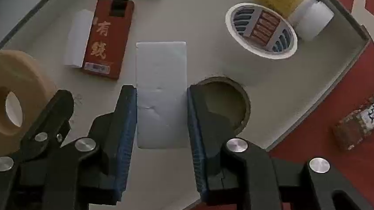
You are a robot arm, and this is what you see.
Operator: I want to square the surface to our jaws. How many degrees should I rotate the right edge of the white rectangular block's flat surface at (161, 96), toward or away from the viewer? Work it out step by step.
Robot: Normal (right, down, forward): (0.11, 0.13, -0.99)
Line between the fingertips: (1.00, -0.01, 0.09)
Result: turn it toward the viewer by 1°
